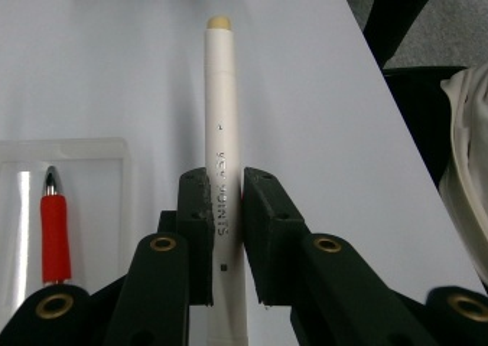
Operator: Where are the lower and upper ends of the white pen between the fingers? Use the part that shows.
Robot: (230, 345) and (217, 16)
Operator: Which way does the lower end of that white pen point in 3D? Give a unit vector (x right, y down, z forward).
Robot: [0.05, 0.97, -0.22]
